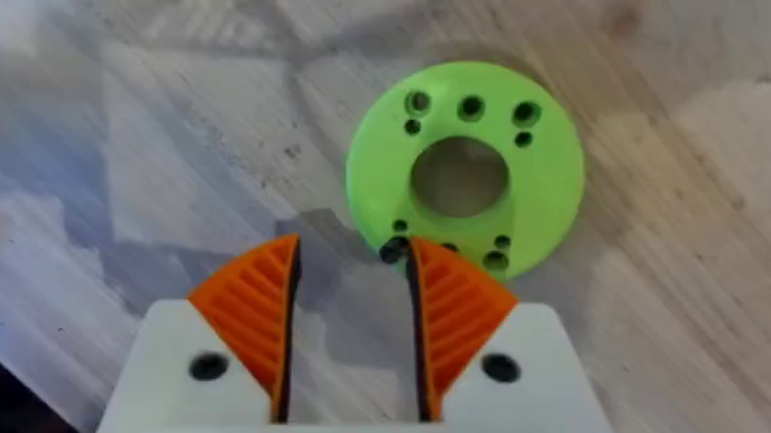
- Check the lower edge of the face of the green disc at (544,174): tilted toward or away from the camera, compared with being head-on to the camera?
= Away
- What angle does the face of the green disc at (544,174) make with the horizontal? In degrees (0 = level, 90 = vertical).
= 0°
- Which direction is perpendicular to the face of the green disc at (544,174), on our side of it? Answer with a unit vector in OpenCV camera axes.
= [-0.14, 0.27, -0.95]
